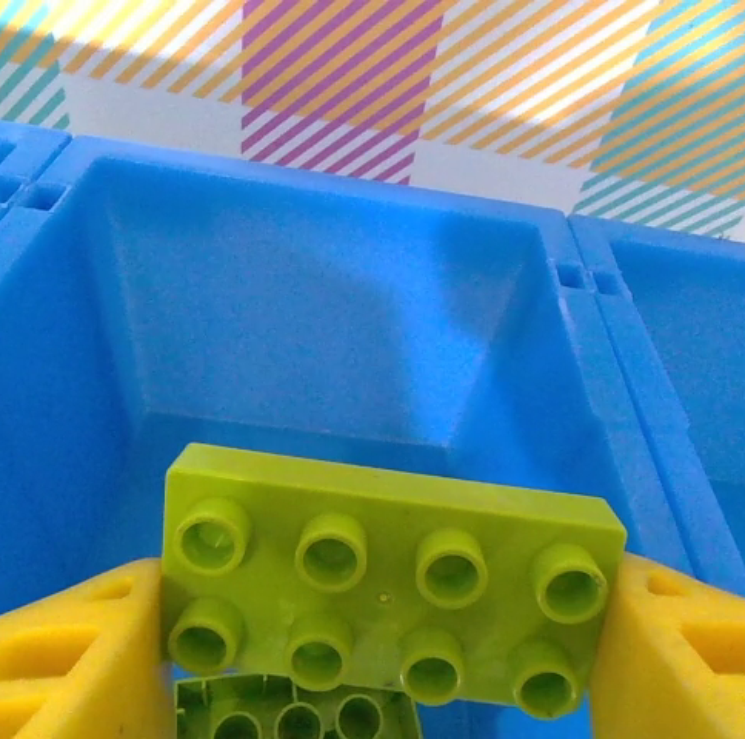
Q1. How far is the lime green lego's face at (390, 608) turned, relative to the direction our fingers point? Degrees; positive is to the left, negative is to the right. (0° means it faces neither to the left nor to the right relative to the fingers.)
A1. 0

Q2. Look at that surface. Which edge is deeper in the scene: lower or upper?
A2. The lower edge

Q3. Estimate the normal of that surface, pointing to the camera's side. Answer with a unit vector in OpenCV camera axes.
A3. x=-0.01, y=0.20, z=-0.98

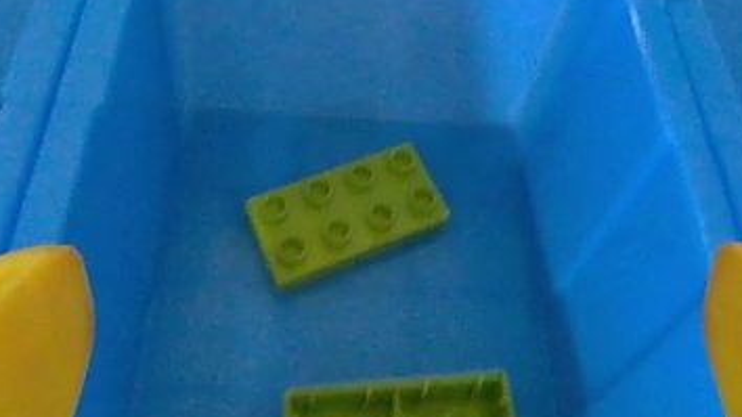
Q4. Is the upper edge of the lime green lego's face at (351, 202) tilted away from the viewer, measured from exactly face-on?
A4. Yes

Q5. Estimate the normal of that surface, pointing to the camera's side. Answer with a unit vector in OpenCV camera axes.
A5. x=0.08, y=-0.40, z=-0.91

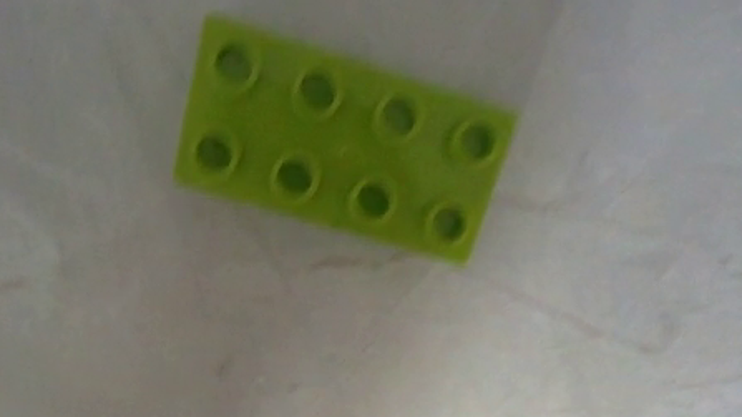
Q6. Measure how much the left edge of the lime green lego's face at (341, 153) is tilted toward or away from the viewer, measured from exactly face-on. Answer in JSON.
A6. {"direction": "toward", "degrees": 7}

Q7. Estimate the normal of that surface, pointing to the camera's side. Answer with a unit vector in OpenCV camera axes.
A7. x=0.16, y=0.01, z=-0.99

